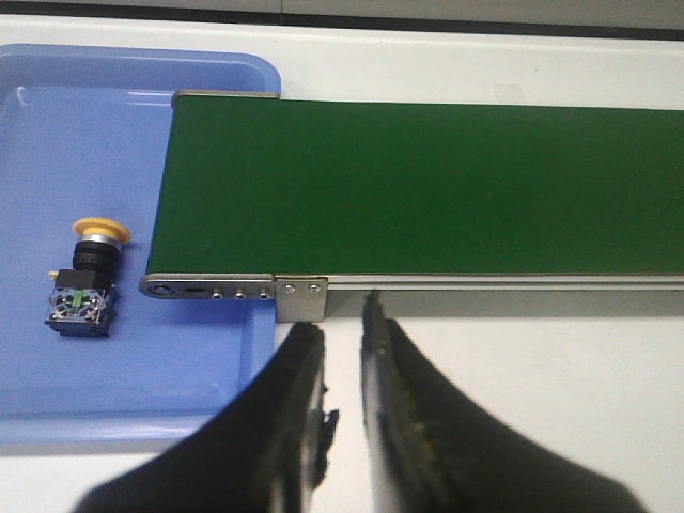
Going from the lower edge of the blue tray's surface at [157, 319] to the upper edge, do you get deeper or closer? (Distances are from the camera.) Deeper.
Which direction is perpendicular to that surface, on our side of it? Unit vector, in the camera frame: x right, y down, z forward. (0.06, -0.46, -0.88)
